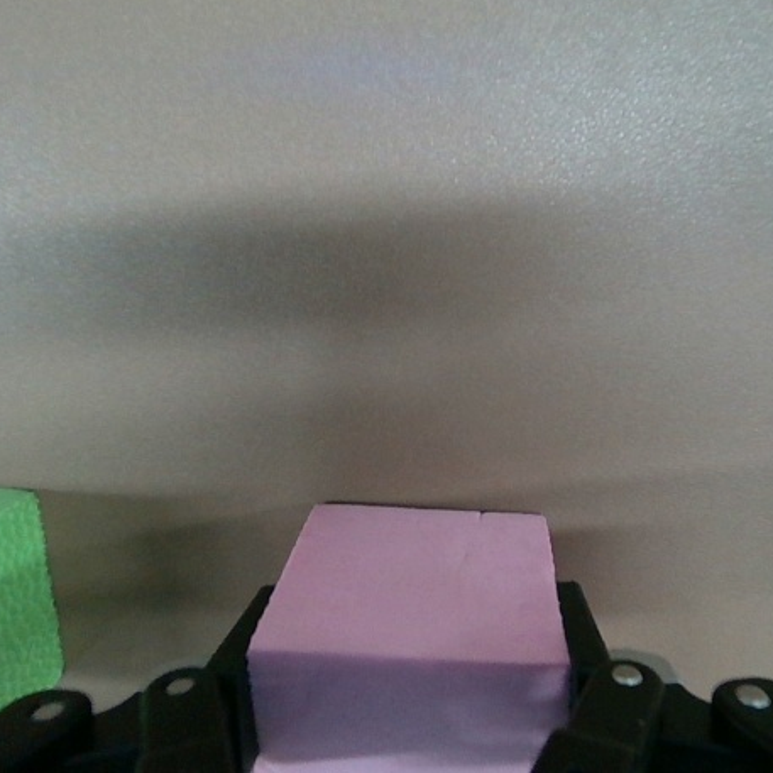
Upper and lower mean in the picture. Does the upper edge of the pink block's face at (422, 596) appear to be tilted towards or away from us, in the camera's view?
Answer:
away
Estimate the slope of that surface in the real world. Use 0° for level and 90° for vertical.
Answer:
90°
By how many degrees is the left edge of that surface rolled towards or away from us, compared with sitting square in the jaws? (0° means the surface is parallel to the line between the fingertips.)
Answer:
3° towards
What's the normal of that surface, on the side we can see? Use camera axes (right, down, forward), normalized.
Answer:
x=0.00, y=-0.96, z=-0.30
